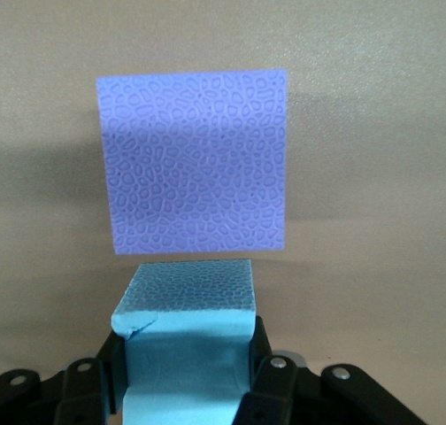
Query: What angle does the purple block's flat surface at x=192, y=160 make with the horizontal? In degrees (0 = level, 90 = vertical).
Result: 2 degrees.
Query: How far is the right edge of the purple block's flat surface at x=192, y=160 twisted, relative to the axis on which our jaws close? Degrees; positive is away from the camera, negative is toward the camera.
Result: -1
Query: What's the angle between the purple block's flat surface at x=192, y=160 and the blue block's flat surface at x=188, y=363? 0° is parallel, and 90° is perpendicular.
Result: 7 degrees.
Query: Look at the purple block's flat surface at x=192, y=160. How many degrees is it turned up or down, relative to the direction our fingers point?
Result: 9 degrees down.
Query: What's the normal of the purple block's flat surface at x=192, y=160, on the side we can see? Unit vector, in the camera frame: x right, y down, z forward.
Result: (0.02, 0.27, -0.96)
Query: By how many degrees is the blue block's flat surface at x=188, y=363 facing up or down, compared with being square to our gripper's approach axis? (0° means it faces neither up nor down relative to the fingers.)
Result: 2 degrees down.
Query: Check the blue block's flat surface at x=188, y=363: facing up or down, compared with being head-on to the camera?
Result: Down.
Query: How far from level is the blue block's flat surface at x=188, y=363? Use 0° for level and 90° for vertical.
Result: 6 degrees.
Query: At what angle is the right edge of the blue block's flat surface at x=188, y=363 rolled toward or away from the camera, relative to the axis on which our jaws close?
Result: 2 degrees toward.
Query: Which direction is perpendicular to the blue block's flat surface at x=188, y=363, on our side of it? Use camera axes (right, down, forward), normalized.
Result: (0.00, 0.15, -0.99)
